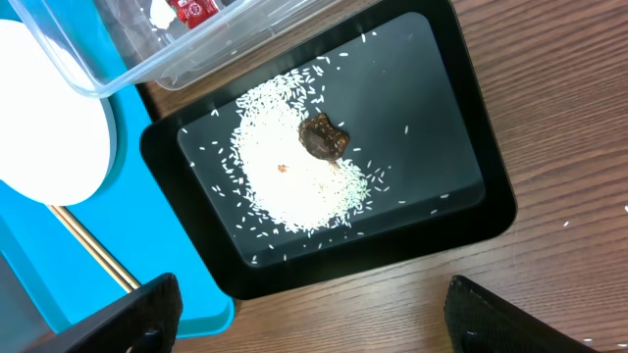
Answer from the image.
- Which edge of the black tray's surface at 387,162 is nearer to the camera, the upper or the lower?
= upper
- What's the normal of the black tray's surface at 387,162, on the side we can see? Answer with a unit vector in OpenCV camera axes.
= x=-0.21, y=0.33, z=-0.92
